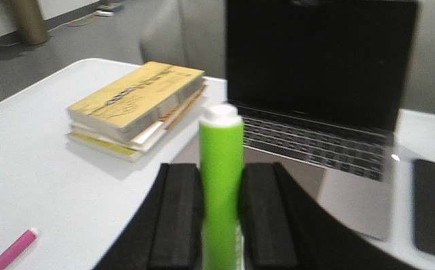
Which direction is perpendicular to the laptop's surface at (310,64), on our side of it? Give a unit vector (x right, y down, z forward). x=-0.45, y=0.44, z=-0.78
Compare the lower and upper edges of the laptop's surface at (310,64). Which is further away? The lower edge.
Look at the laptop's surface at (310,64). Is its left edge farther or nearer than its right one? Farther.
